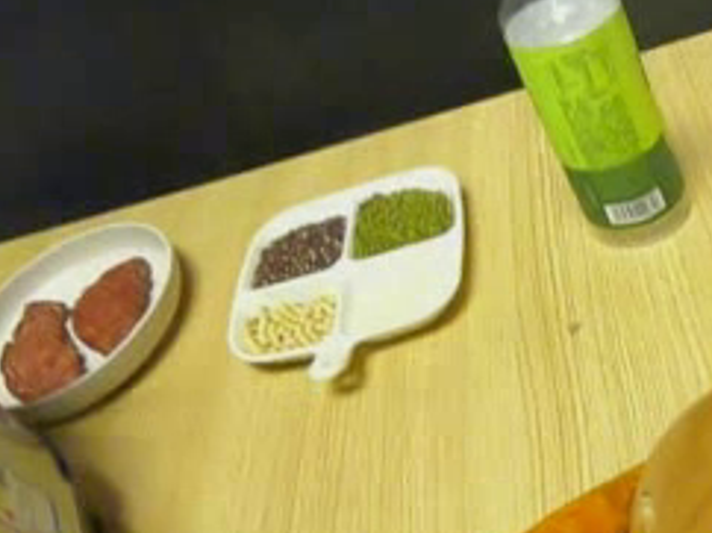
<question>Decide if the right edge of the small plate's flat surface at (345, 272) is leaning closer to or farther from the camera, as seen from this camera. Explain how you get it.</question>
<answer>Normal (right, down, forward): [-0.45, -0.66, -0.60]
Result: Closer to the camera.</answer>
